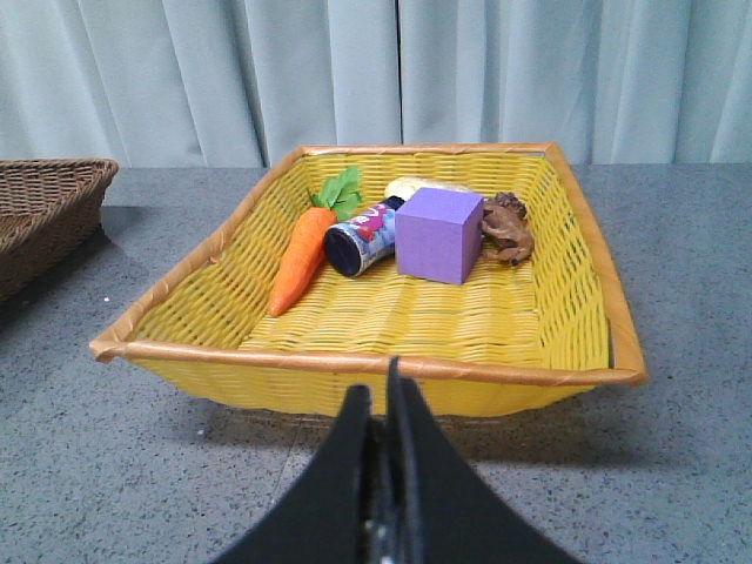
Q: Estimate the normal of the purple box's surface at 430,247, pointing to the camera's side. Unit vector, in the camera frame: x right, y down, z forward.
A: (-0.42, 0.51, -0.75)
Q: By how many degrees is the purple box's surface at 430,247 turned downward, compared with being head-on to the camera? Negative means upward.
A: 30
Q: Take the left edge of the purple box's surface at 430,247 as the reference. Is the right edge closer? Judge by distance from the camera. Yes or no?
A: yes
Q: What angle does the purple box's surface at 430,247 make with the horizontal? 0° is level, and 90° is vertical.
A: 88°
